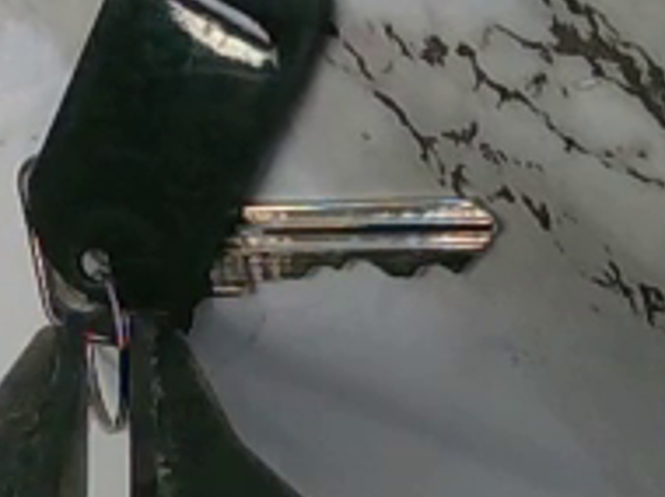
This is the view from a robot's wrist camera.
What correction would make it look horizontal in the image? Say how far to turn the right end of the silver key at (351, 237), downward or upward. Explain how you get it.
Ends: right (498, 227); left (208, 246)
Result: turn it 4 degrees downward
